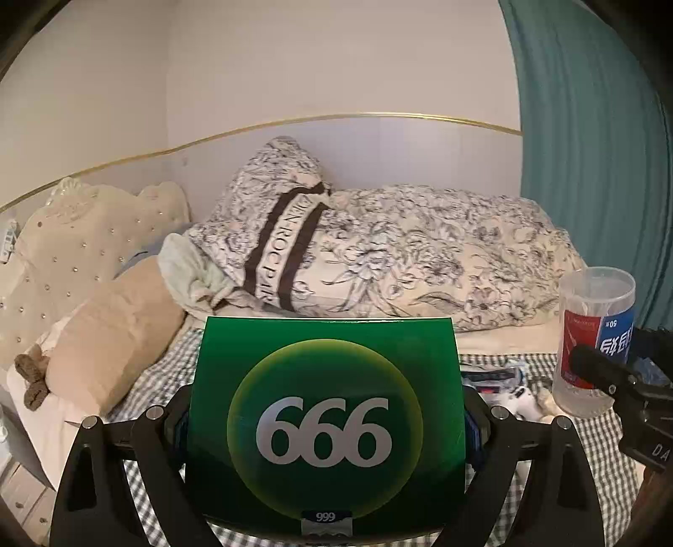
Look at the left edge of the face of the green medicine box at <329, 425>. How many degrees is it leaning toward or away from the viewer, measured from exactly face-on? 2 degrees away from the viewer.
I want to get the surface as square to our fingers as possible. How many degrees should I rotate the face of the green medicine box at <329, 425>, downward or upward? Turn it 45 degrees downward.
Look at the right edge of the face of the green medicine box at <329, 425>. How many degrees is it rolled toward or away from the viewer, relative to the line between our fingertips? 3 degrees toward the viewer.
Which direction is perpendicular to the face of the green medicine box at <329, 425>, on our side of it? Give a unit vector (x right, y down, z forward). (-0.01, -0.54, -0.84)
